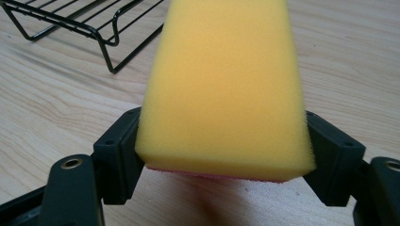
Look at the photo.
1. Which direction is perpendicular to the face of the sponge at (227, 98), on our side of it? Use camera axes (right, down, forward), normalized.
[0.00, -0.41, -0.91]
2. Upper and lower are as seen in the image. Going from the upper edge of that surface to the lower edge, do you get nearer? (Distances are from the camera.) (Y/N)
Y
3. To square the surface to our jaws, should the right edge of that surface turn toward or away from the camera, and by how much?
0 deg
